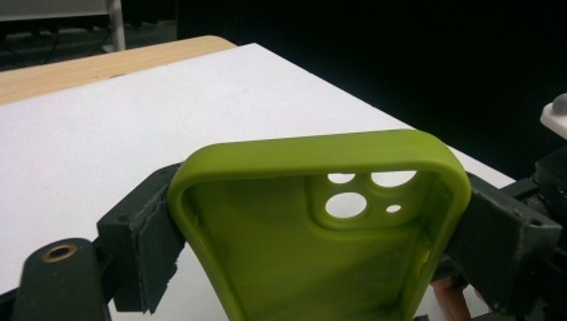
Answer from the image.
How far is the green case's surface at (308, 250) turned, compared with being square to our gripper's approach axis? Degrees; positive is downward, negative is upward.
14
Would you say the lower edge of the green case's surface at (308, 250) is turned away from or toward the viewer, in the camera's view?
away from the viewer
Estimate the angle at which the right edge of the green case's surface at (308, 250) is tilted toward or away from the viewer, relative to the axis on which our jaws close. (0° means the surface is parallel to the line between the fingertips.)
away from the viewer by 1°
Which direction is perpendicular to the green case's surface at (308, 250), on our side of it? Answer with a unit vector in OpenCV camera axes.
(0.02, 0.52, -0.85)
